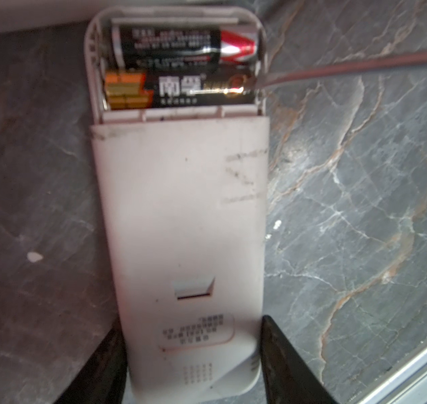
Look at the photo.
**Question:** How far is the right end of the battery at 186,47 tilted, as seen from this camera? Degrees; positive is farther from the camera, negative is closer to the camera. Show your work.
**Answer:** Ends: right 258,44; left 113,51
Axis, left to right (right, down, forward): [0.98, -0.11, 0.19]
Result: 7

